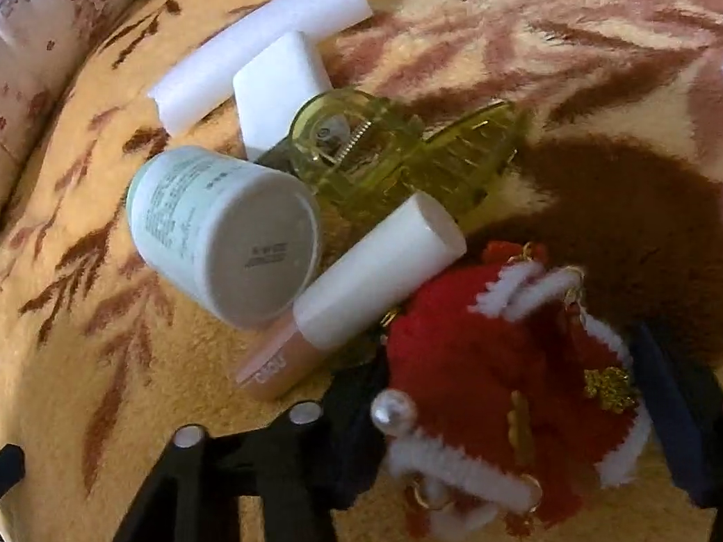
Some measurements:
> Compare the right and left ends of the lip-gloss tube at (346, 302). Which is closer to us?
Right
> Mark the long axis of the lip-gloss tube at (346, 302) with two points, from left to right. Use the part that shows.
(246, 391) and (449, 215)
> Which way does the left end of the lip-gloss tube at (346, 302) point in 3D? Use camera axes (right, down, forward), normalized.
[-0.66, 0.56, 0.50]
